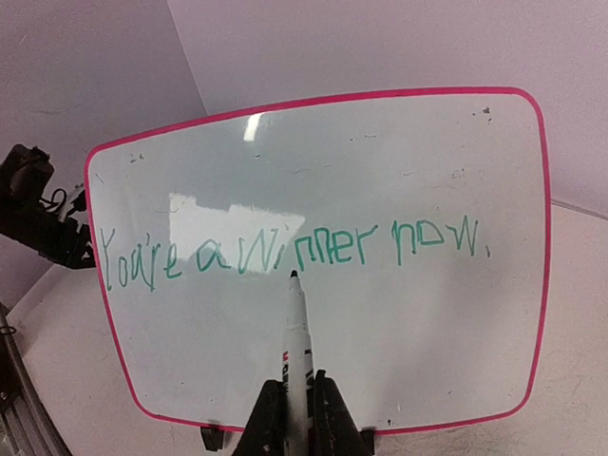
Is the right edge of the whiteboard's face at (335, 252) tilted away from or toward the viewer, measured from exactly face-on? toward
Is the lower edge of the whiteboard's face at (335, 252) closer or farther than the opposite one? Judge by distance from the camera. farther
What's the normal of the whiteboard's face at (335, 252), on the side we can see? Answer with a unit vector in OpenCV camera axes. (-0.23, 0.18, -0.96)
